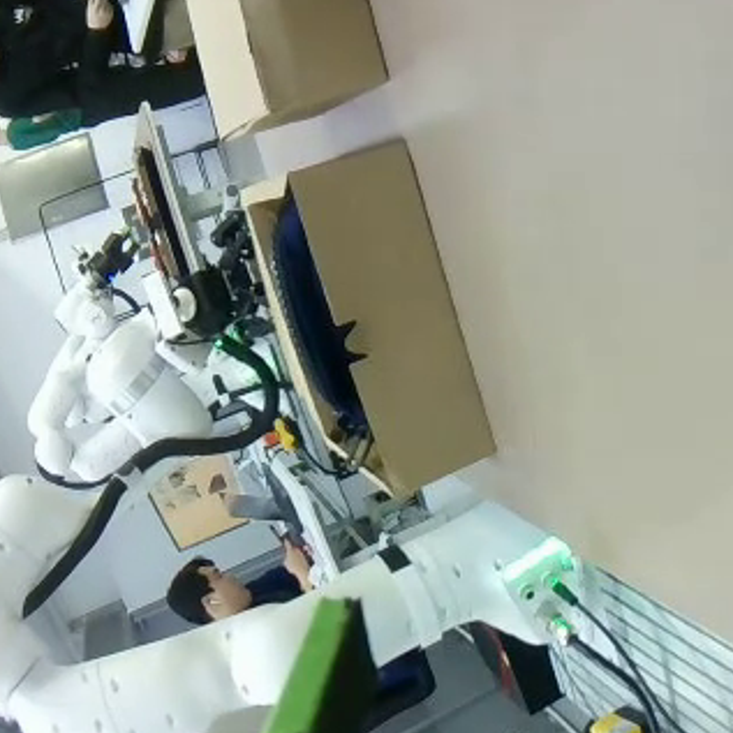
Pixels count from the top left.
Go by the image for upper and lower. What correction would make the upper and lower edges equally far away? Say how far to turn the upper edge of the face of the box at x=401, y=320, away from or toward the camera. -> turn it away from the camera by 6 deg
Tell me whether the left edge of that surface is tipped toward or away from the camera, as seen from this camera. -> toward
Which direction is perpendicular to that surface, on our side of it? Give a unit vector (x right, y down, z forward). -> x=0.31, y=0.14, z=-0.94
